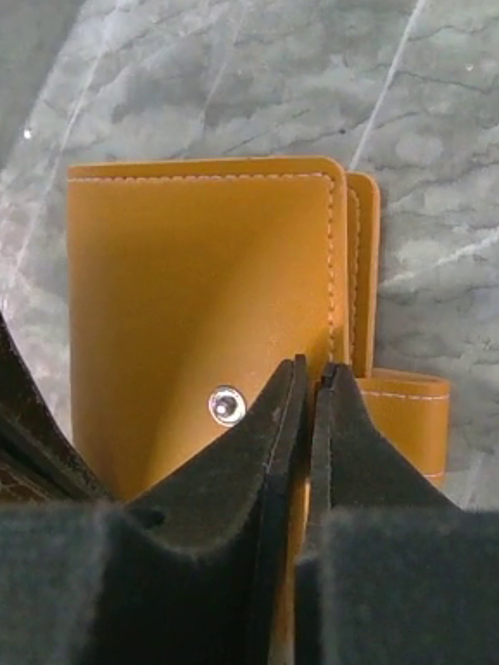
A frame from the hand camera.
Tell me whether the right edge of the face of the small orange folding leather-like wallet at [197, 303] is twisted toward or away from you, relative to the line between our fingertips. Toward me.
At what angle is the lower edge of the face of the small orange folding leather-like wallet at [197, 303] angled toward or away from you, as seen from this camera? Away from me by 6°.
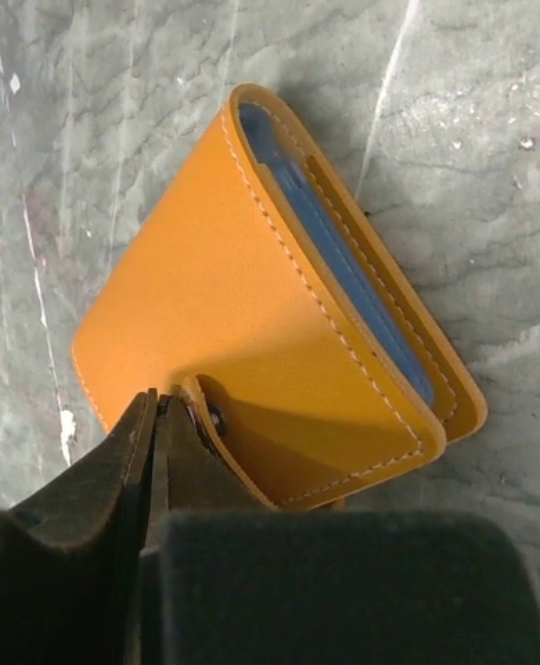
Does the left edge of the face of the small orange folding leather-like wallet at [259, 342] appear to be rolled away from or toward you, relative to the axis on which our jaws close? Away from me.
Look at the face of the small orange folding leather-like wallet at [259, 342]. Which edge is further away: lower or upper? The lower edge.
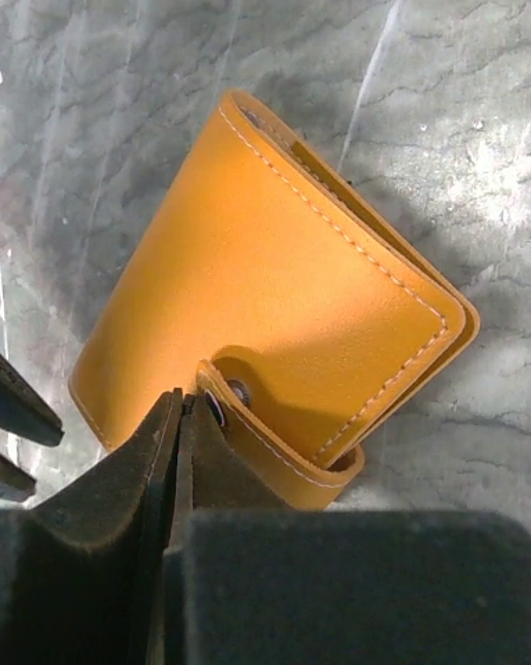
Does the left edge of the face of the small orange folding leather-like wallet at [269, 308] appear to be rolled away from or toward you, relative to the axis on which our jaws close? Away from me.
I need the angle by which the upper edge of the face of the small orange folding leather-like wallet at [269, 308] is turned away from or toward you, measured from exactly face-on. Toward me by 7°.
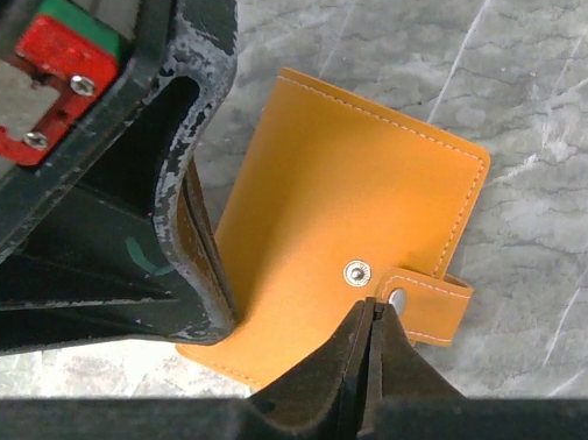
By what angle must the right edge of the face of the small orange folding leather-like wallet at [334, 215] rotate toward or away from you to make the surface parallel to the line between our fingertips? Turn it away from me by 5°.
